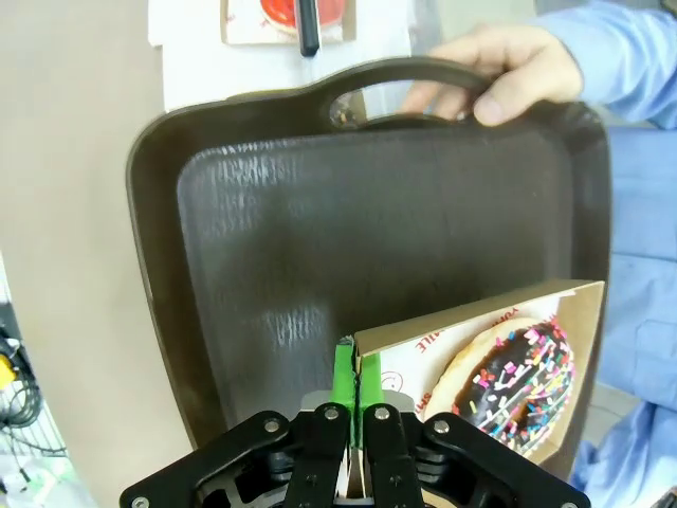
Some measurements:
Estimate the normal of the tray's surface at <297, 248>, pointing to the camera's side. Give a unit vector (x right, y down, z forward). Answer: x=0.21, y=0.11, z=-0.97
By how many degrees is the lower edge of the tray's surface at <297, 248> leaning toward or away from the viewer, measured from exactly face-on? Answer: 6 degrees away from the viewer
